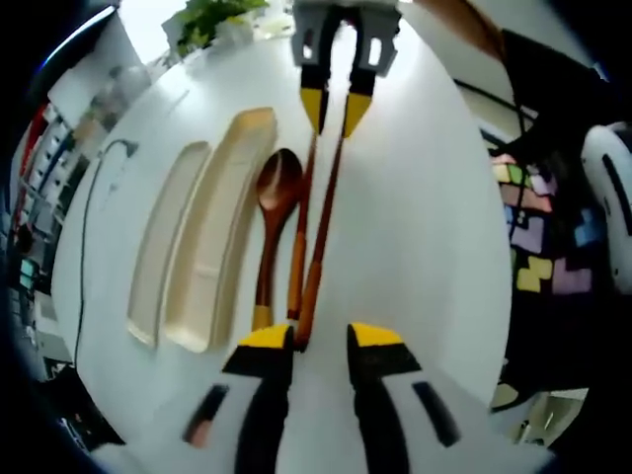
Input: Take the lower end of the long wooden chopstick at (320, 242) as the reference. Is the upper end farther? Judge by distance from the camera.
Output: Yes
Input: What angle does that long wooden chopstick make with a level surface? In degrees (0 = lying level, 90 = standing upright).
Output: 3°
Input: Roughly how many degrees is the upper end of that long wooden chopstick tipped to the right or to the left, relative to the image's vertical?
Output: 11° right
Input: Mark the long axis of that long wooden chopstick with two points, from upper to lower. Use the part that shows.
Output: (342, 133) and (299, 350)
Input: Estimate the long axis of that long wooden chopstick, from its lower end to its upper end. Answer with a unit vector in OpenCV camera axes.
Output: x=0.19, y=-0.90, z=0.40
